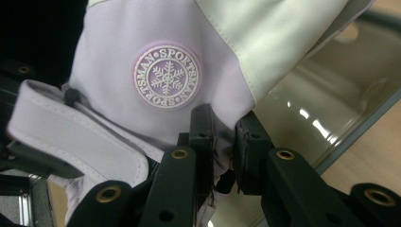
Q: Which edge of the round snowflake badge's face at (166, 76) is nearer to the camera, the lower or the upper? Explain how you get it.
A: Normal (right, down, forward): x=0.03, y=0.36, z=-0.93
Result: the upper edge
